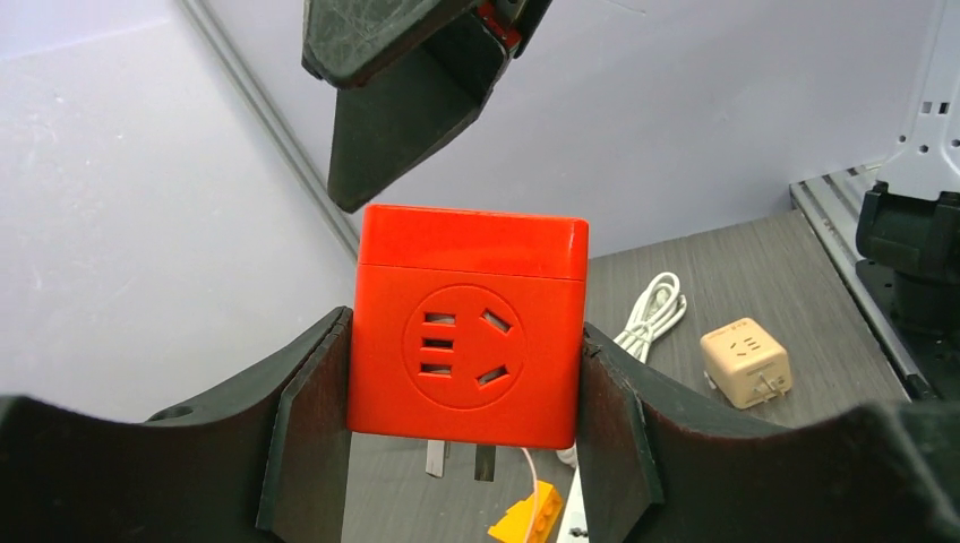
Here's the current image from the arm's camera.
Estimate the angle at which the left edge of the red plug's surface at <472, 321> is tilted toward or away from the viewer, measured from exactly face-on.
3° away
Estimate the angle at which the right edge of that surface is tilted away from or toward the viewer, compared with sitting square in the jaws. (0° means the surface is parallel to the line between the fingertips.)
3° toward
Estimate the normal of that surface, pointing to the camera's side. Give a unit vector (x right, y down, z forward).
x=-0.04, y=-0.05, z=-1.00
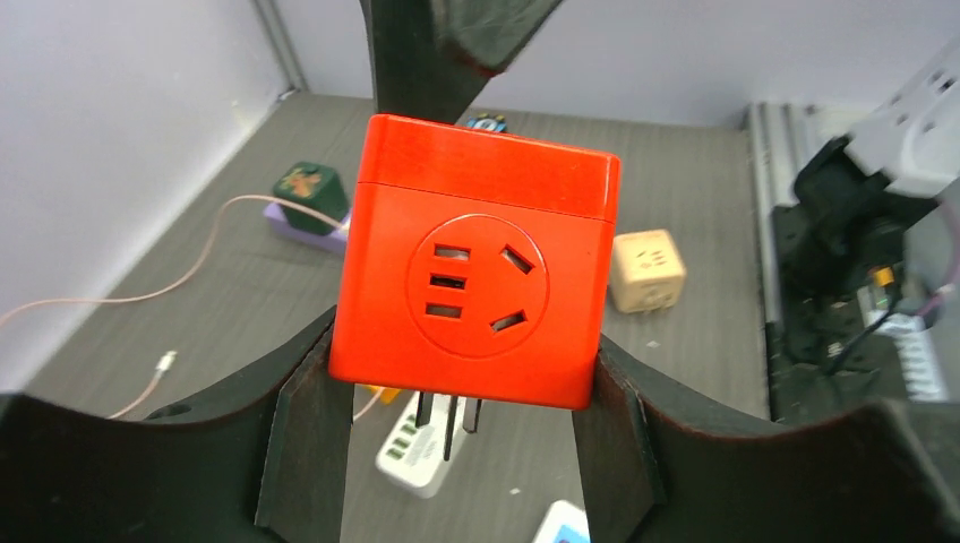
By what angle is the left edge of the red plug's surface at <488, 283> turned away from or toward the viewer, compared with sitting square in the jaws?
5° toward
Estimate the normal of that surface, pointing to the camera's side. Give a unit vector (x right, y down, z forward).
x=0.09, y=0.00, z=-1.00
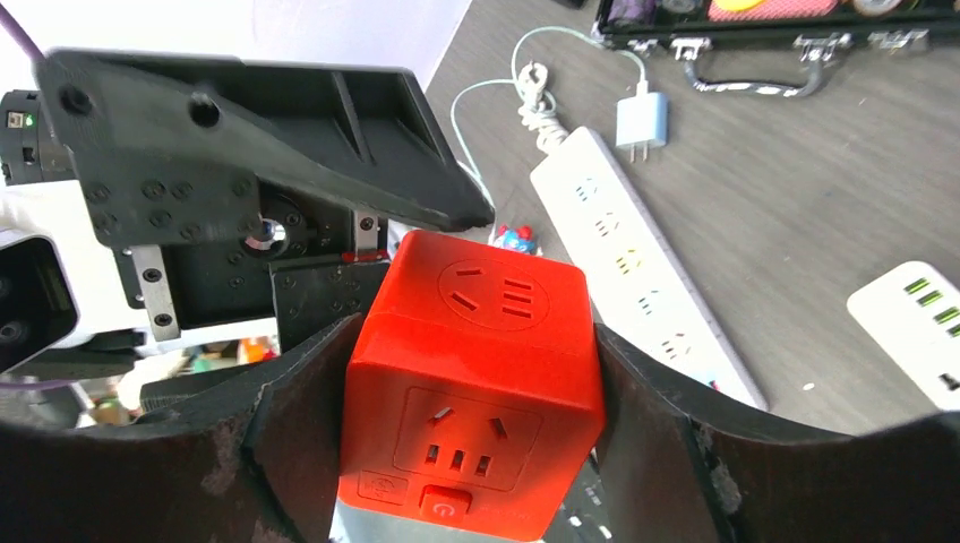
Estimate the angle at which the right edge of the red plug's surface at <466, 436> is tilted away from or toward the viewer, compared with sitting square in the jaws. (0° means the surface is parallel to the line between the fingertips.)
3° toward
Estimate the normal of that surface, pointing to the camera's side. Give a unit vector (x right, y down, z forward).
x=-0.07, y=0.49, z=-0.87
